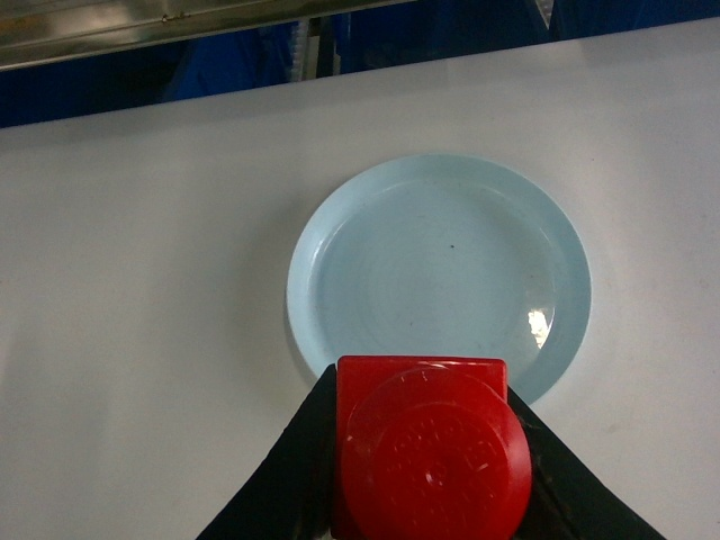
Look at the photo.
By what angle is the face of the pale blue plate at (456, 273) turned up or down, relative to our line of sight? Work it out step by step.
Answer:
Normal (right, down, forward): x=-0.15, y=-0.41, z=-0.90
Result: Up by 24°.
